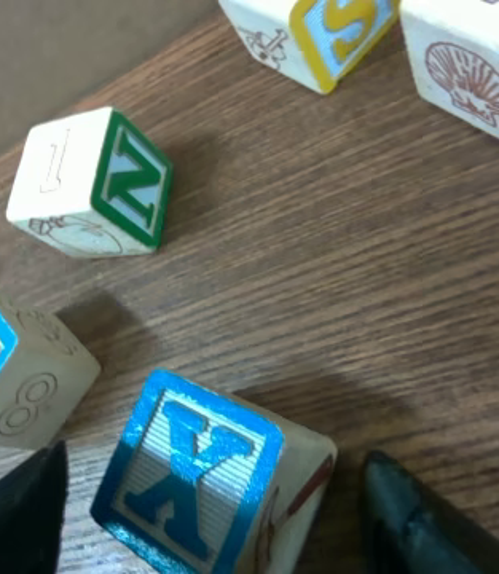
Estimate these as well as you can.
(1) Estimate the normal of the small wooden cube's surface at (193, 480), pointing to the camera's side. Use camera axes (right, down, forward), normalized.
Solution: x=-0.38, y=-0.35, z=-0.86
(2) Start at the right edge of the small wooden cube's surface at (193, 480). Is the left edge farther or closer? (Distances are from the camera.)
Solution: farther
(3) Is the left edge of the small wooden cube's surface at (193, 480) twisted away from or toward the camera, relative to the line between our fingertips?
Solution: away
